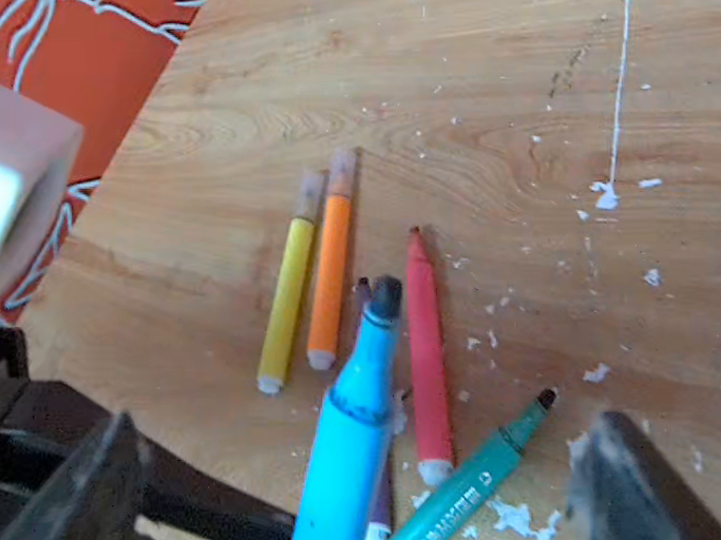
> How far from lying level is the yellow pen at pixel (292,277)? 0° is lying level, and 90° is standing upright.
4°
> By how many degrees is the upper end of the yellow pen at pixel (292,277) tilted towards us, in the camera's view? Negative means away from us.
-30
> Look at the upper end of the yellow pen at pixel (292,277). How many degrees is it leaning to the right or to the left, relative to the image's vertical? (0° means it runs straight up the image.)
To the right by 12°
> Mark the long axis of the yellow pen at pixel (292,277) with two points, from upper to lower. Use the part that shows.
(315,170) and (267,394)
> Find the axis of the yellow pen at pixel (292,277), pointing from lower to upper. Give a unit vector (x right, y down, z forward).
(0.13, -0.85, 0.52)
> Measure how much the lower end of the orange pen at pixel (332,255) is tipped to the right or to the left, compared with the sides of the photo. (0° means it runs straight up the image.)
To the left by 7°
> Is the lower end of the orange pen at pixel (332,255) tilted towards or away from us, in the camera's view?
Towards us
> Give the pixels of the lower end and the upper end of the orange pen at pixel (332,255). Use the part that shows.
(319,369) and (345,148)
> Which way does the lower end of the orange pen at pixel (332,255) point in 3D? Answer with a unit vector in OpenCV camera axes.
(-0.08, 0.85, -0.52)
